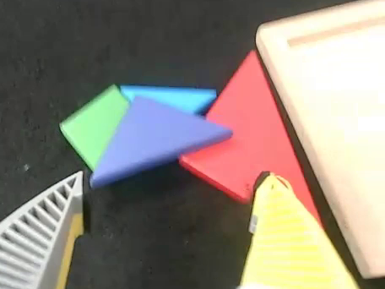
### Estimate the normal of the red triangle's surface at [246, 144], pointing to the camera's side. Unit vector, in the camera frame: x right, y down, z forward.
(0.14, -0.46, -0.88)

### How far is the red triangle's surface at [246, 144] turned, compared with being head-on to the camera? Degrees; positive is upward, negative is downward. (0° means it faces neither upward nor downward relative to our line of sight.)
28

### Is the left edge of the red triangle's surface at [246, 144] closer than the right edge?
Yes.

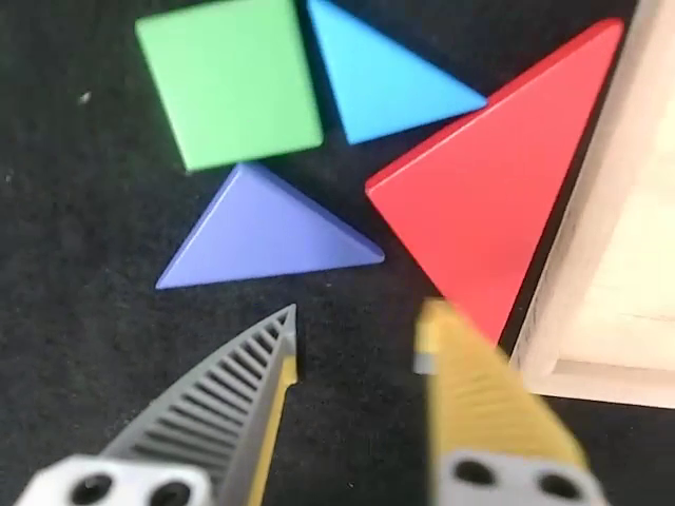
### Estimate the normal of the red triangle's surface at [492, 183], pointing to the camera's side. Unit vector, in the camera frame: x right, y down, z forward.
(0.01, 0.46, -0.89)

